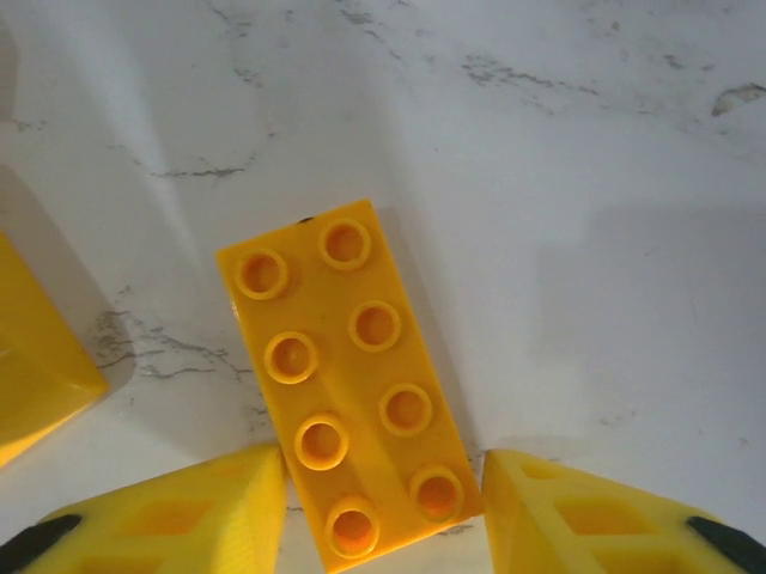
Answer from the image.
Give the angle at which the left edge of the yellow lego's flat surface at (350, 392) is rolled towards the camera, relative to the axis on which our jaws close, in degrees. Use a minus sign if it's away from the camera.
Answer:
3
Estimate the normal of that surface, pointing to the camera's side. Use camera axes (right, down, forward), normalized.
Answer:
(0.04, -0.10, -0.99)
